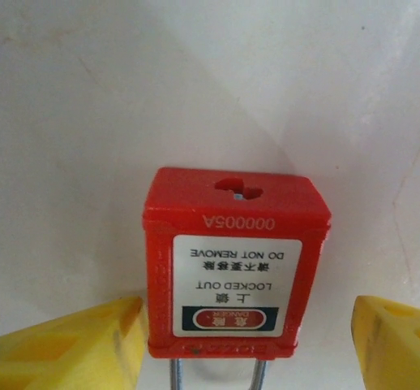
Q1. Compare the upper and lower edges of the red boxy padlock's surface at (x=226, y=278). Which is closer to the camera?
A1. Upper

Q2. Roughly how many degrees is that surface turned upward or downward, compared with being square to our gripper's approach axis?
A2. 1° down

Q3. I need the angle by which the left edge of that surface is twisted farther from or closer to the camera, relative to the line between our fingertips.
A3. 6° closer

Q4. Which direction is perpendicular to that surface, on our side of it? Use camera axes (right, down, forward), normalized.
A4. [0.00, 0.45, -0.89]

